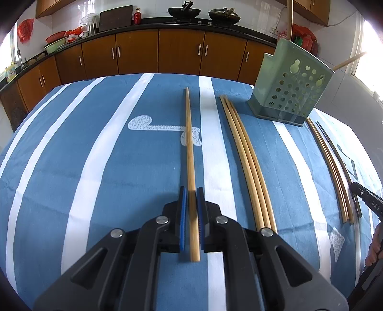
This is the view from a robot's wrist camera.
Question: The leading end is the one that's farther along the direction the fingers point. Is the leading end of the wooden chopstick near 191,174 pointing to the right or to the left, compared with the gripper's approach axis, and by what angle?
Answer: to the left by 2°

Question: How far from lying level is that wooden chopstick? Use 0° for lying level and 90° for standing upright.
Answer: 2°

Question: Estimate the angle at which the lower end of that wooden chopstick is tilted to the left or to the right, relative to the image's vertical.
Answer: to the right by 3°

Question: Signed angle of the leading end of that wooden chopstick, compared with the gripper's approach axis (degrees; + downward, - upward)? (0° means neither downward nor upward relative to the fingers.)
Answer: -35

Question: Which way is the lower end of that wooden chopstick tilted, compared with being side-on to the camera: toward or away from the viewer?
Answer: toward the viewer

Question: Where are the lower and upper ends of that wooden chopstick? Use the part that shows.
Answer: 195,261 and 187,87

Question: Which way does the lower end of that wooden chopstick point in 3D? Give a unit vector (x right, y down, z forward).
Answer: [0.04, 0.76, -0.65]

